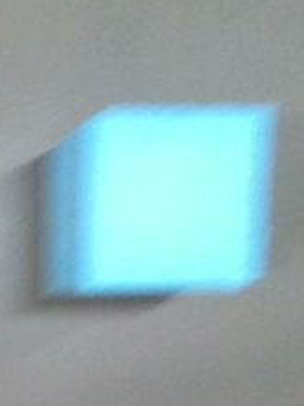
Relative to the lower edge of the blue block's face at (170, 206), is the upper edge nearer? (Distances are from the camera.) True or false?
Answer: False.
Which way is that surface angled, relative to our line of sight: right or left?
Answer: Right.
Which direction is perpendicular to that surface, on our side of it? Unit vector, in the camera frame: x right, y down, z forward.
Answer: x=0.36, y=-0.14, z=-0.92
